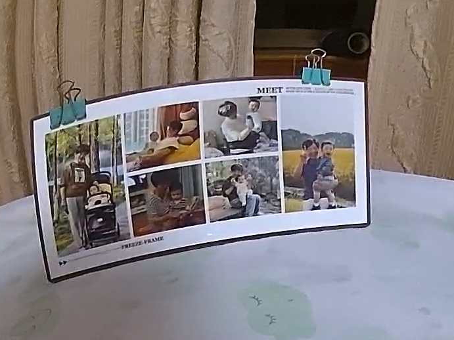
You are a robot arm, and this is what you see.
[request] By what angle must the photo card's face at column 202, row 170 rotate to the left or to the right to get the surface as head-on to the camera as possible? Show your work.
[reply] Normal (right, down, forward): (0.12, -0.06, -0.99)
Result: turn it 3 degrees to the left
